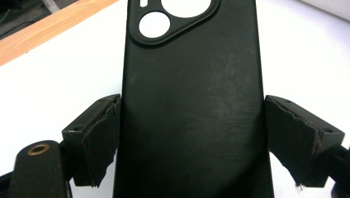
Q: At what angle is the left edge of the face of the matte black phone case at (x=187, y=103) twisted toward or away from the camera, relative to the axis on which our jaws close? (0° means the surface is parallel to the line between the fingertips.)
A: Toward by 1 degree.
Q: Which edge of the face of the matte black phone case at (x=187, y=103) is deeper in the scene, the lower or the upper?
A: Upper.
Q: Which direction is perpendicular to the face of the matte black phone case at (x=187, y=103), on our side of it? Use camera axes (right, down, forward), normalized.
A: x=0.02, y=-0.18, z=-0.98
